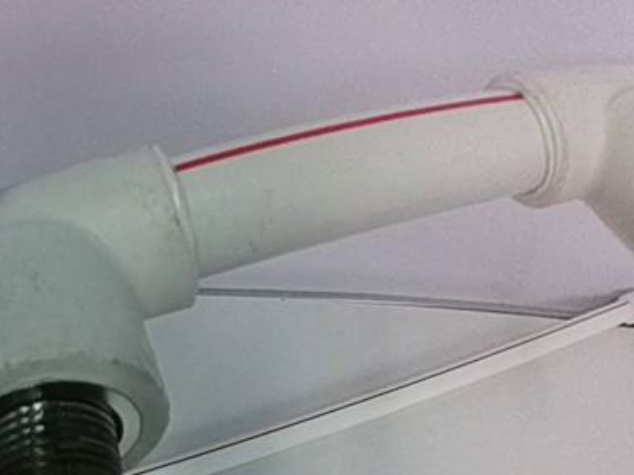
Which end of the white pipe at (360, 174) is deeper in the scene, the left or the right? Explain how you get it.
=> Ends: left (183, 224); right (541, 134)
Axis, right to left (right, down, forward): [-0.91, 0.28, -0.32]
Result: right
